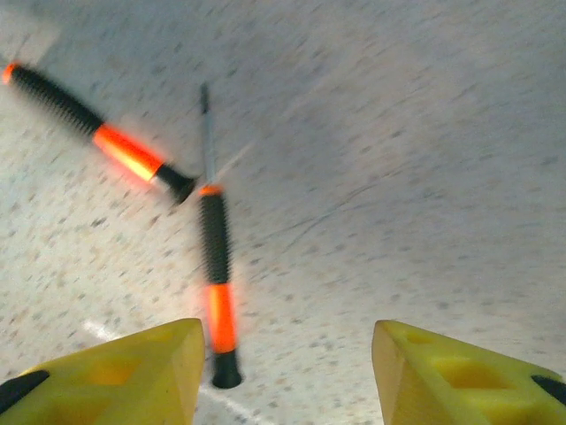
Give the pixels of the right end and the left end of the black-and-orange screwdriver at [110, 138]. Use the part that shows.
[190, 194] and [7, 65]

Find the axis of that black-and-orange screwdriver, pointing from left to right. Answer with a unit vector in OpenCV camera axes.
[0.81, 0.58, 0.08]

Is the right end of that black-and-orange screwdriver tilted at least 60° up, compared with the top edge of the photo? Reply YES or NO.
NO

